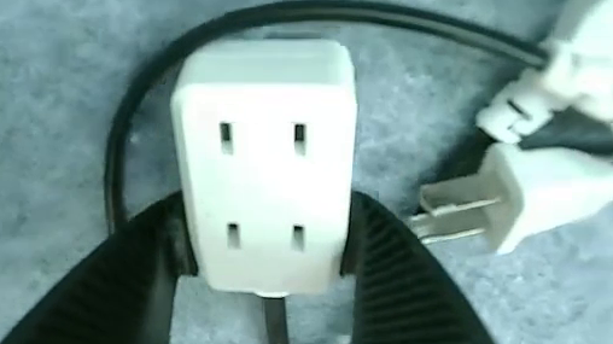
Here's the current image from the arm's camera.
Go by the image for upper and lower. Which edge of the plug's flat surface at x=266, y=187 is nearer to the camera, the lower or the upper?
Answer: upper
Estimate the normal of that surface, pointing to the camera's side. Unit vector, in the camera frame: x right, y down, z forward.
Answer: x=-0.02, y=0.61, z=-0.80
